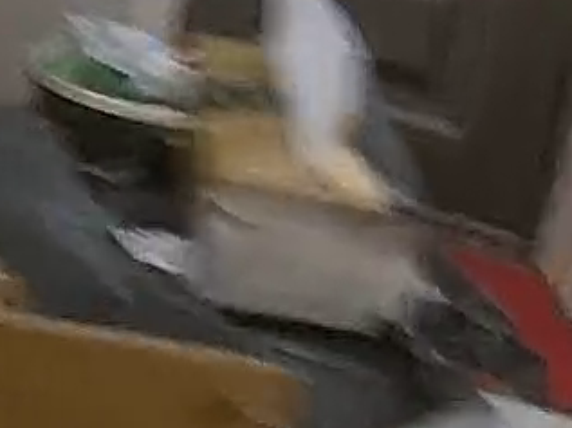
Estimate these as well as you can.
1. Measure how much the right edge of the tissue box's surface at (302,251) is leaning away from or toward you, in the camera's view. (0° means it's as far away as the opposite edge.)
away by 8 degrees
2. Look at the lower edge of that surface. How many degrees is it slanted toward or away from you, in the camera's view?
away by 20 degrees
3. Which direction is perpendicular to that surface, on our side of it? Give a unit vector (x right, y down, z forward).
(0.11, 0.30, -0.95)
